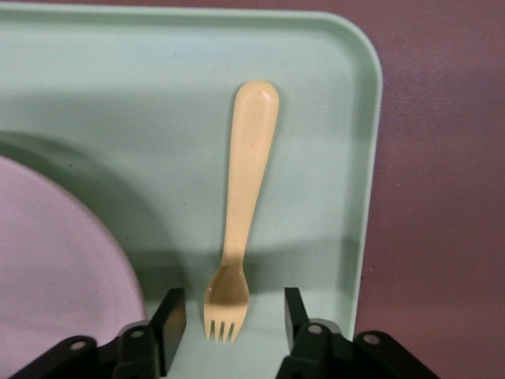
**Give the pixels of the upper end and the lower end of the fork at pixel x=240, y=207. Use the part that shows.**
x=258, y=80 and x=220, y=340

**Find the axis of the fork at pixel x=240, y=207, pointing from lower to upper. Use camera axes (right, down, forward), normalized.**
(0.15, -0.96, -0.26)

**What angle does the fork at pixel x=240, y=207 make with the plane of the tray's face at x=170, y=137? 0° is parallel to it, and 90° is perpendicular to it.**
0°

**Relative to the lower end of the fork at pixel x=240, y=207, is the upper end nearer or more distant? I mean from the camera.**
Nearer

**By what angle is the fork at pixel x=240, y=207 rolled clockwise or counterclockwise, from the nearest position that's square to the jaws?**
CW by 9°

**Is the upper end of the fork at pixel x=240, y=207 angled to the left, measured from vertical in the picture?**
No

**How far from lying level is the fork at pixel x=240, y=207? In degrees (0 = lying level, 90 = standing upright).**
1°

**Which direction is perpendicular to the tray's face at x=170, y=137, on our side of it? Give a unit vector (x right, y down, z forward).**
(0.03, 0.26, -0.97)

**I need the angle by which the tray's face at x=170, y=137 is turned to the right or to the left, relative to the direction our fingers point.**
Right by 2°

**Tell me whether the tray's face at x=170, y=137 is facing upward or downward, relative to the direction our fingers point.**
Down

